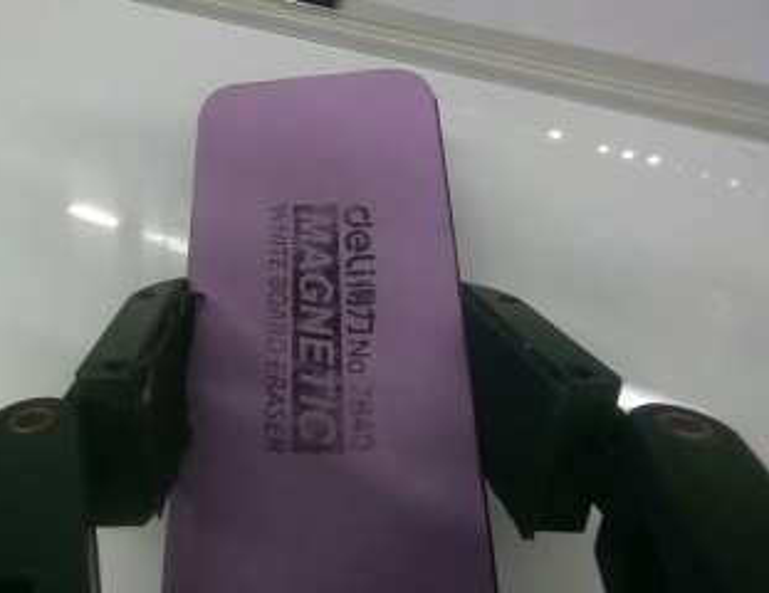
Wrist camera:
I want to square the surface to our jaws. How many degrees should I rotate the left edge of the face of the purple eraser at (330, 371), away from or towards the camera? Turn it 9° towards the camera
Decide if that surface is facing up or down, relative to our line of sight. Up
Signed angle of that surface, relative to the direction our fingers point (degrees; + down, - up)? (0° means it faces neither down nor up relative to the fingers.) -36
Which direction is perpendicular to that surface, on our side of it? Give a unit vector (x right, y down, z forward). x=0.06, y=-0.31, z=-0.95
